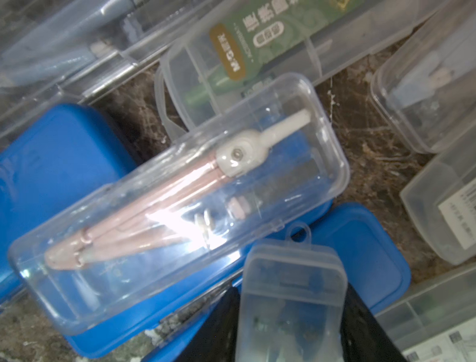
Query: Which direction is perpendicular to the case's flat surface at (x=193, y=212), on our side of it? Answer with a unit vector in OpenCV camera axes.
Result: [-0.19, 0.23, -0.96]
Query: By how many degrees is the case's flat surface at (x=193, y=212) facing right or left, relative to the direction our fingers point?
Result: 3 deg right
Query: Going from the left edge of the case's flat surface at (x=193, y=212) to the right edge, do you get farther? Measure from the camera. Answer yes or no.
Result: no
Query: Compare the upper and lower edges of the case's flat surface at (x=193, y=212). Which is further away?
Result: the lower edge
